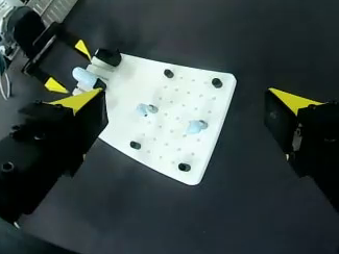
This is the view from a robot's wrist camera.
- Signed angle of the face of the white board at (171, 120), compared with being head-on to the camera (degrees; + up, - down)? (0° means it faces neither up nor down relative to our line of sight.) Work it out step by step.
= Normal (right, down, forward): x=-0.45, y=-0.25, z=-0.86
Result: 18
